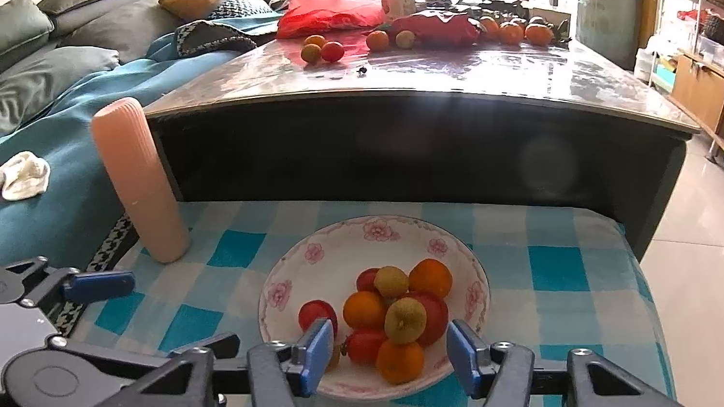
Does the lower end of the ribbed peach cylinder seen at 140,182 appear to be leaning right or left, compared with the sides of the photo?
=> Right.
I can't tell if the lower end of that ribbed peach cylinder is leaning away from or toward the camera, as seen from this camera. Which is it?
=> Away from the camera.
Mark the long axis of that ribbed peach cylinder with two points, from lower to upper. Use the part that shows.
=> 175,259 and 113,102
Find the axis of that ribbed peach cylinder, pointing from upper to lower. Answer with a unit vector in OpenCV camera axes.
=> (0.05, 0.82, 0.57)
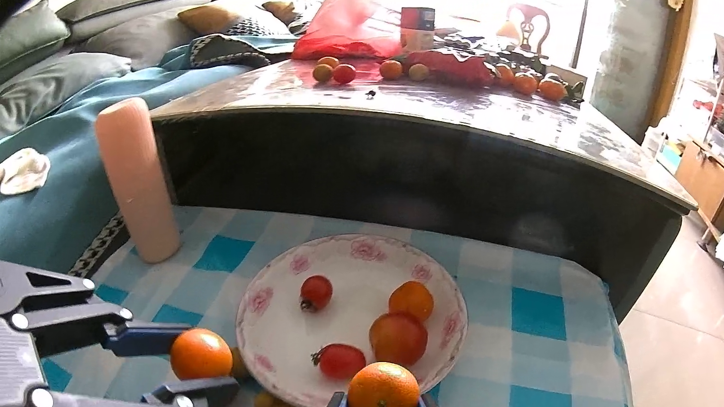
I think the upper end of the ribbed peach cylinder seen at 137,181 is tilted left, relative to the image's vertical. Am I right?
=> Yes.
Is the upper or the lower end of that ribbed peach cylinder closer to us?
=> The upper end.
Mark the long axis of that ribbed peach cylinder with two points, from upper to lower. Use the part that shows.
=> 117,102 and 164,259
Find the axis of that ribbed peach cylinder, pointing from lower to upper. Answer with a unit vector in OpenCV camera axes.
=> (0.04, -0.85, -0.52)
